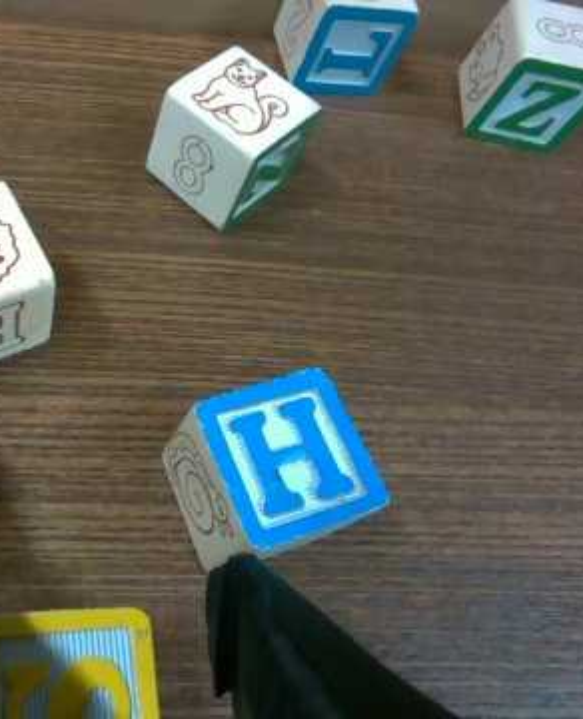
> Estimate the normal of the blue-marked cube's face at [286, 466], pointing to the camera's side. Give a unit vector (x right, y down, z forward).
(0.35, -0.45, -0.82)
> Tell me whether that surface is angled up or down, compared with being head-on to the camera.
Up
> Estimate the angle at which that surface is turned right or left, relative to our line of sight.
22° right
